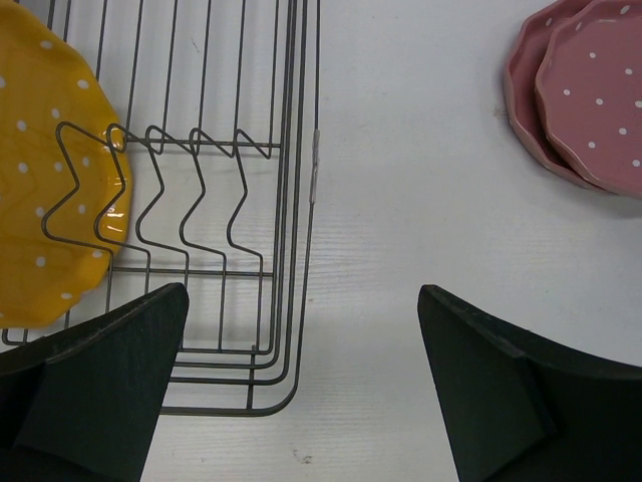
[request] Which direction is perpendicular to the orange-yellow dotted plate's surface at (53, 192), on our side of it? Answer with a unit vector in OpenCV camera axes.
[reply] [0.98, -0.01, -0.20]
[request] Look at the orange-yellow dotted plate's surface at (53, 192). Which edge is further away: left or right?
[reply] the right edge
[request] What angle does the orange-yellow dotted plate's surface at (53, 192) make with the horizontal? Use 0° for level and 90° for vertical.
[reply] 75°
